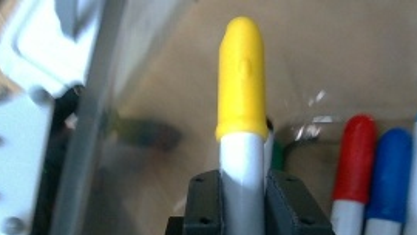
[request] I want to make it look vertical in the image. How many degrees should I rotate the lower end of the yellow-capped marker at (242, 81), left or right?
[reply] turn it right by 1°
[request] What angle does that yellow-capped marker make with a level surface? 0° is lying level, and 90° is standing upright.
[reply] 2°
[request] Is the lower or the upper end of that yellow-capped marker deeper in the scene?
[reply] upper
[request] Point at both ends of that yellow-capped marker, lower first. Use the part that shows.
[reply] (241, 141) and (243, 16)
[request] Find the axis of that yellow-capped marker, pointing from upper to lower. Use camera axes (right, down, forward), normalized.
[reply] (-0.04, 0.91, -0.42)
